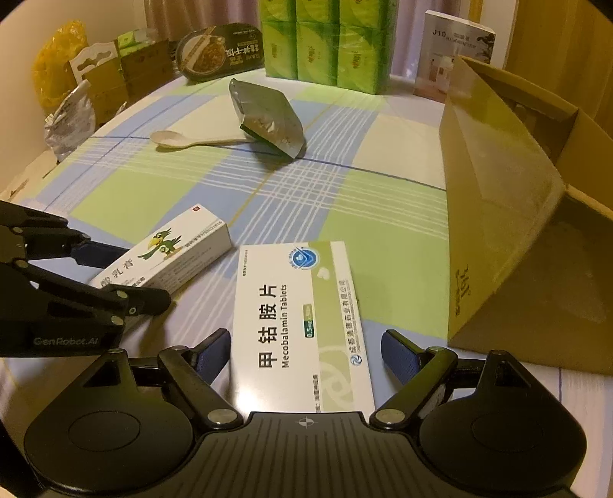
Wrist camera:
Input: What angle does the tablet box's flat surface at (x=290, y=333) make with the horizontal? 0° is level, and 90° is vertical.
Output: 3°
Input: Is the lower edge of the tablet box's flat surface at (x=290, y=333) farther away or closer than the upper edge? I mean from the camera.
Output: closer
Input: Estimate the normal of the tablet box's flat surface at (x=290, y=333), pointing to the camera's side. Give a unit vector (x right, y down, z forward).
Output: (0.01, -0.68, -0.73)
